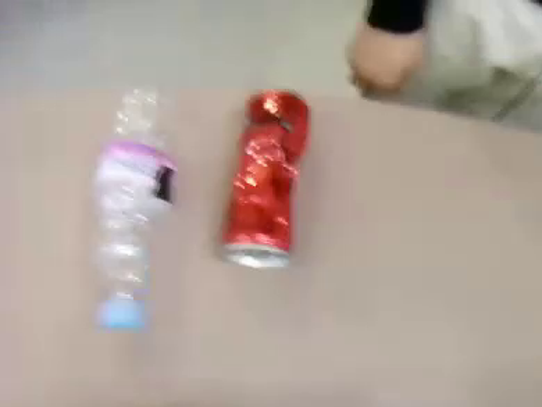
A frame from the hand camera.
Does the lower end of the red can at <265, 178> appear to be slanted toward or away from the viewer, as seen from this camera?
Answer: Toward.
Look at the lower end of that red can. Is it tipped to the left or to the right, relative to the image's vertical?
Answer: Left.
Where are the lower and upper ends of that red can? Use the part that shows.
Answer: <253, 266> and <281, 90>
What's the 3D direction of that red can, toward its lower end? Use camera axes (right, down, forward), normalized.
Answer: [-0.12, 0.94, -0.33]
